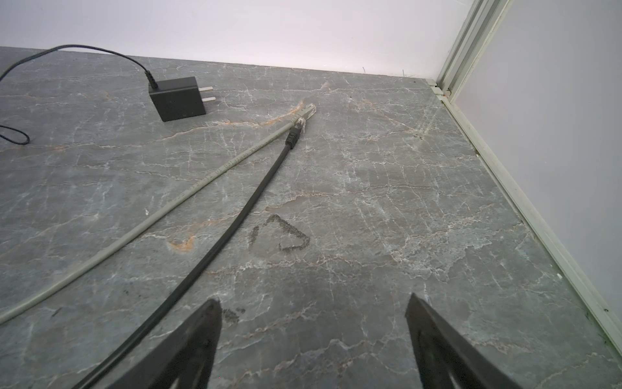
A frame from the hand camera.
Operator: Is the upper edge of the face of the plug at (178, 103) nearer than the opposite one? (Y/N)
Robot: Y
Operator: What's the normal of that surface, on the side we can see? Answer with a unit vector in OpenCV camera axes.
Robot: x=0.38, y=0.76, z=-0.53
